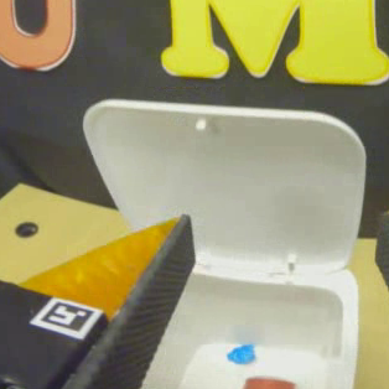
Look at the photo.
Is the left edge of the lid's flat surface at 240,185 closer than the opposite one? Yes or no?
No.

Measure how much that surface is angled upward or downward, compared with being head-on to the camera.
Downward by 44°.

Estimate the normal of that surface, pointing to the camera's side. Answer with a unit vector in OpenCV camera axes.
(-0.33, 0.69, -0.65)

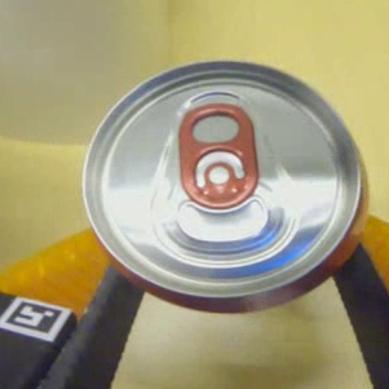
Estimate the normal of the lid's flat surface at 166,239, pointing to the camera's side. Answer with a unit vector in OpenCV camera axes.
(-0.19, -0.05, -0.98)

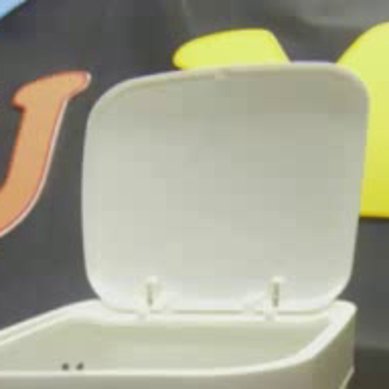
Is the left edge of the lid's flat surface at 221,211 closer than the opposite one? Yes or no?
No.

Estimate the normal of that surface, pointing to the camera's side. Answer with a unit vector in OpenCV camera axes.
(-0.37, -0.01, -0.93)

